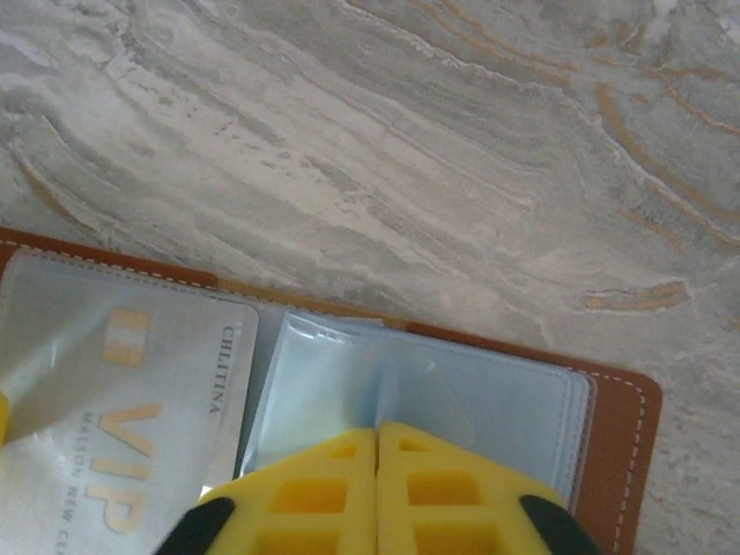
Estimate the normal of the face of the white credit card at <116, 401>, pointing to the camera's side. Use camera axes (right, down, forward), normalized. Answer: (0.01, -0.08, -1.00)
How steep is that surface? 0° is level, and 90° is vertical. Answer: 3 deg.
